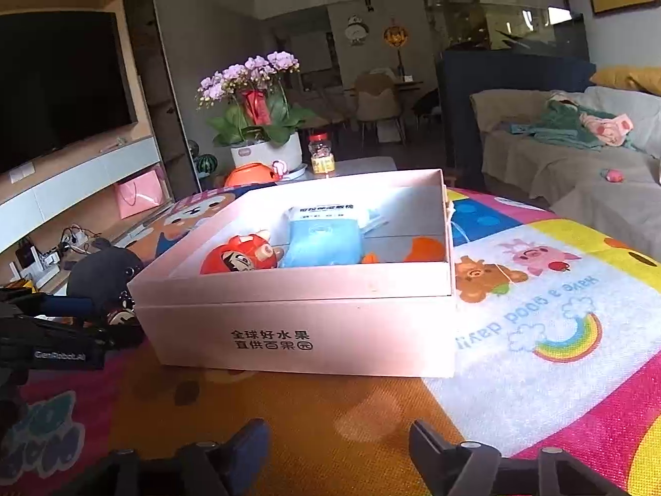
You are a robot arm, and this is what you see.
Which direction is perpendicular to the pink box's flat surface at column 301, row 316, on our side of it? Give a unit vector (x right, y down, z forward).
x=-0.25, y=0.37, z=-0.89
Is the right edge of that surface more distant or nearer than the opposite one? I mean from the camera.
Nearer.
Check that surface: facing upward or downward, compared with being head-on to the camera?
Downward.
